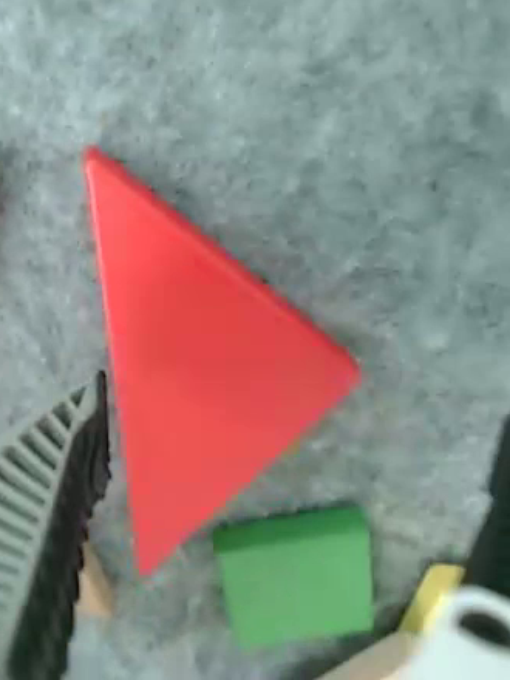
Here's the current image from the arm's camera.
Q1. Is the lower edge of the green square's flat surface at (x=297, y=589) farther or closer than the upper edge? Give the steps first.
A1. Normal (right, down, forward): (0.15, 0.49, -0.86)
Result: farther

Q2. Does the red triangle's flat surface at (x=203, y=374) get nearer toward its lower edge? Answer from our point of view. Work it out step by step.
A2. Normal (right, down, forward): (0.15, 0.50, -0.85)
Result: no

